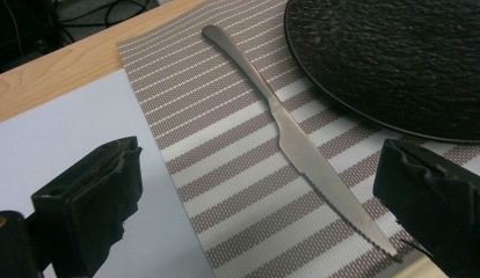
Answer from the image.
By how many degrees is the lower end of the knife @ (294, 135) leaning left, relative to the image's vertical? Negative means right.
-36
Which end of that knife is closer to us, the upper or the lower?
the lower end
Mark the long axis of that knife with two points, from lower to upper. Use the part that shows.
(388, 266) and (211, 20)
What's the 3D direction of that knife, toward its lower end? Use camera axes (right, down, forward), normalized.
x=0.47, y=0.78, z=-0.42
